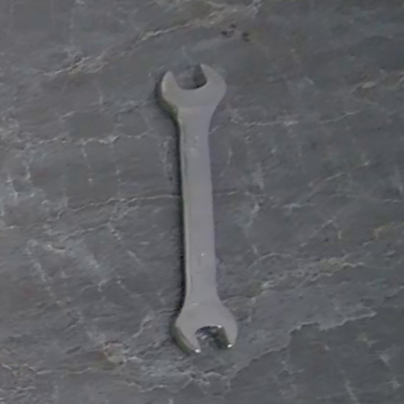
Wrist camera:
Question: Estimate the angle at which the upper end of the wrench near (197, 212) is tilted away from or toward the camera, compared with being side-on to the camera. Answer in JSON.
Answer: {"direction": "away", "degrees": 35}

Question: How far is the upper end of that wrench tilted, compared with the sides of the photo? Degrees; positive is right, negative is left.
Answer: -2

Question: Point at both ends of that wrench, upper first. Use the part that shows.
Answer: (192, 62) and (201, 352)

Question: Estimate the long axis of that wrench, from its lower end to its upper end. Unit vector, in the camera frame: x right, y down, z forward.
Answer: (-0.12, -0.81, 0.57)

